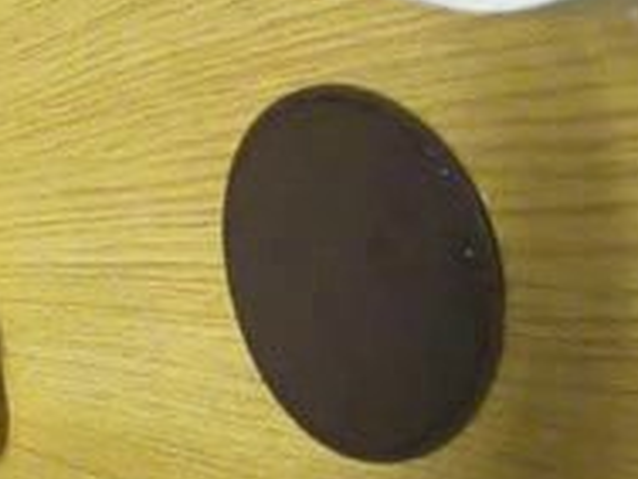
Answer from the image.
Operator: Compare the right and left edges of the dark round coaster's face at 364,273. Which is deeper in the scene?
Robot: Left.
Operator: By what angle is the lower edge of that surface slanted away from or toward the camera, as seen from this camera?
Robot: 11 deg away.
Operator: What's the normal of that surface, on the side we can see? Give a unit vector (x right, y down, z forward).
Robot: x=-0.67, y=0.13, z=-0.73
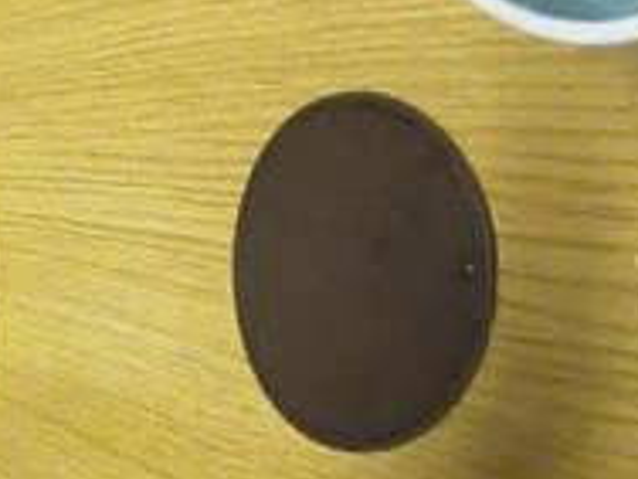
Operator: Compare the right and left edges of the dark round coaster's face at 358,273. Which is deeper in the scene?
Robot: Left.
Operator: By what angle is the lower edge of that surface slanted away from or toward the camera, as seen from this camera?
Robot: 1 deg away.
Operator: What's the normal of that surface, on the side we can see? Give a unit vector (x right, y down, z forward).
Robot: x=-0.66, y=-0.01, z=-0.75
